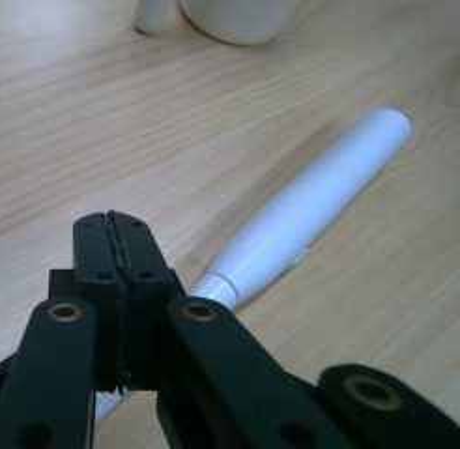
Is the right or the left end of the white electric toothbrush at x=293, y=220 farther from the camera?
Right
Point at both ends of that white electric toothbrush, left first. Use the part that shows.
x=204, y=306 and x=403, y=114
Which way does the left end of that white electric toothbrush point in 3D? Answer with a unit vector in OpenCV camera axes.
(-0.57, 0.54, -0.61)
